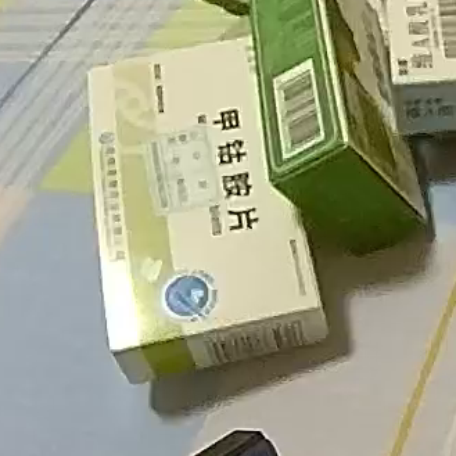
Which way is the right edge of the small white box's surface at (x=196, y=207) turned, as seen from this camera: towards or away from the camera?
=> towards the camera
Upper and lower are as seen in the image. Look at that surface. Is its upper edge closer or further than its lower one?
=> further
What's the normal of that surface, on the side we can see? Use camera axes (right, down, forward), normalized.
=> (-0.17, -0.51, -0.84)
